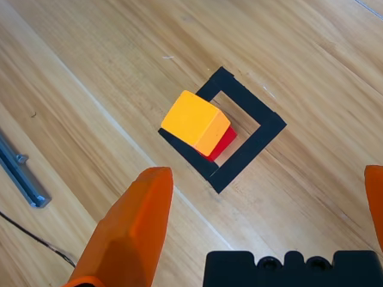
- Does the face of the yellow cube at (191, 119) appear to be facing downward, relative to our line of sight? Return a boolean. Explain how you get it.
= Normal (right, down, forward): x=-0.36, y=-0.23, z=-0.90
Result: false
